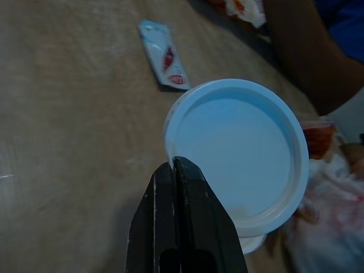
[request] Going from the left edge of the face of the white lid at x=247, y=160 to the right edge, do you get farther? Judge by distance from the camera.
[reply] Yes
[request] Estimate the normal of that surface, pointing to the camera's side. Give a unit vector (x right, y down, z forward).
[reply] (0.28, -0.19, -0.94)
